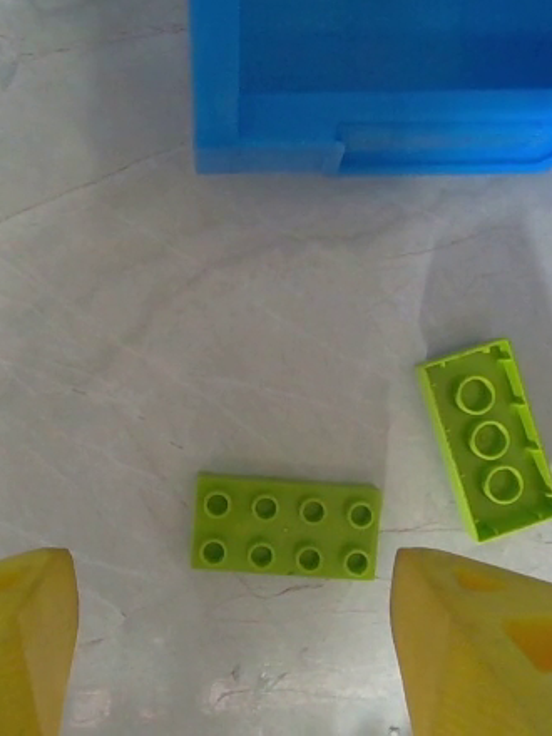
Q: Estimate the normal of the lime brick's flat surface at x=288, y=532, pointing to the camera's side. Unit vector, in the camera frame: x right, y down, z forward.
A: x=0.11, y=-0.06, z=-0.99
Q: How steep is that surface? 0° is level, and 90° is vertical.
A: 6°
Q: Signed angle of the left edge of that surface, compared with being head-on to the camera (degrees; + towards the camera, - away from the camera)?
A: 7
